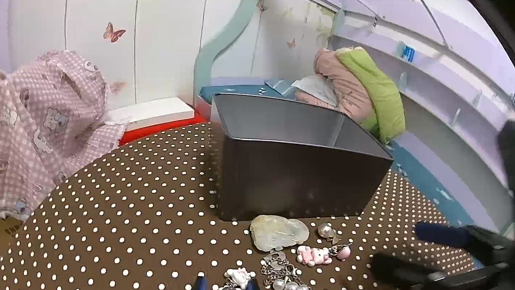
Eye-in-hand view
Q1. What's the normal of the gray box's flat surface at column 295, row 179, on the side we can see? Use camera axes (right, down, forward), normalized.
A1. x=0.25, y=0.49, z=-0.83

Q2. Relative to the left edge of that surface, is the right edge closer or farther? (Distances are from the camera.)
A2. farther

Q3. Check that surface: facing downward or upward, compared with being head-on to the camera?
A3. down

